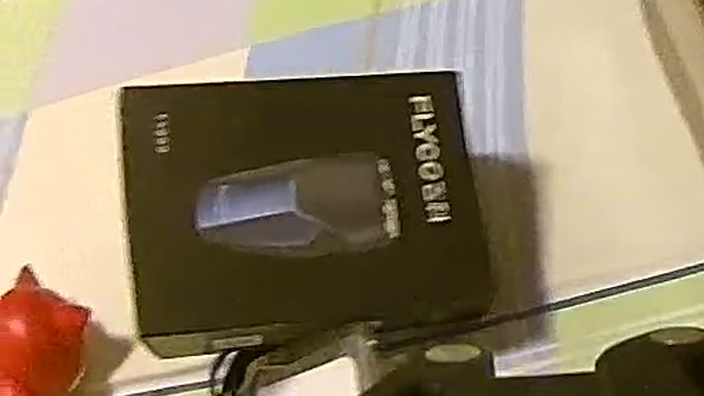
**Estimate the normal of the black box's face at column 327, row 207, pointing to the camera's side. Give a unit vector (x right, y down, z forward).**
x=0.06, y=-0.28, z=-0.96

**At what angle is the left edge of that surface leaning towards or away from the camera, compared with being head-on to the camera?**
Towards by 2°.

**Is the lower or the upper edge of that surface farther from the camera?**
Upper.

